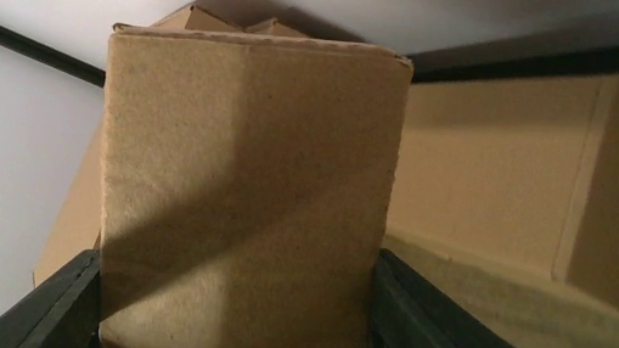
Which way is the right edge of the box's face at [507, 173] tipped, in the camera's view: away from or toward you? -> toward
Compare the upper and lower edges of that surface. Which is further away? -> upper
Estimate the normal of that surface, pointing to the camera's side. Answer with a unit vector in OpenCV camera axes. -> x=-0.76, y=-0.33, z=-0.55
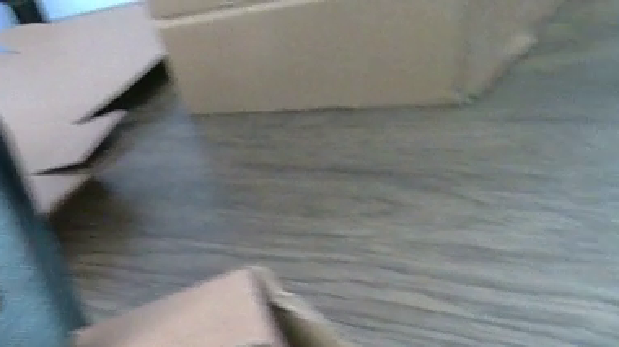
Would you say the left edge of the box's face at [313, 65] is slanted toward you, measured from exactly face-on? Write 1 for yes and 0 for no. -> 0
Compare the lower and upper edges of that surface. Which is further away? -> lower
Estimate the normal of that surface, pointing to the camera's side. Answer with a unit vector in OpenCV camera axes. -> x=-0.45, y=0.55, z=-0.70
